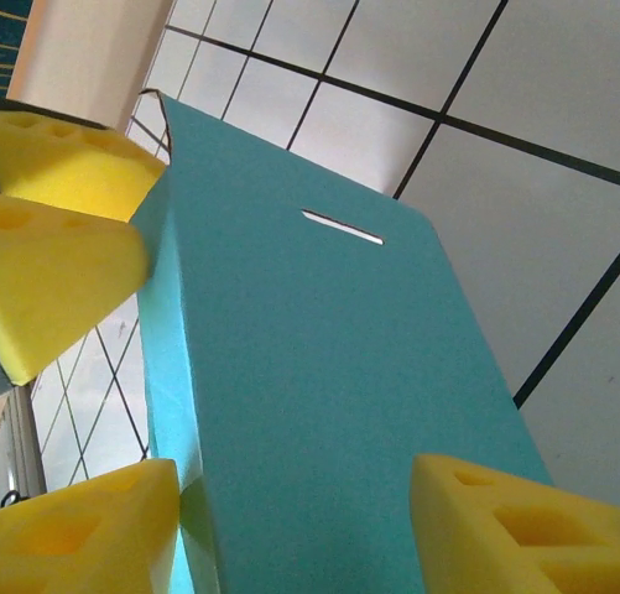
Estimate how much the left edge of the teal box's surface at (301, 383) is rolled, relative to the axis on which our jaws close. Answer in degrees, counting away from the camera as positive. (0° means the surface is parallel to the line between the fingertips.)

-37

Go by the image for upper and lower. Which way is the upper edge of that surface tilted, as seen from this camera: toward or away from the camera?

Away from the camera.

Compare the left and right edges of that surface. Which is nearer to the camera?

The left edge.

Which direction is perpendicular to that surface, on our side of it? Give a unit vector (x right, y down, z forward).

(0.62, -0.52, -0.59)

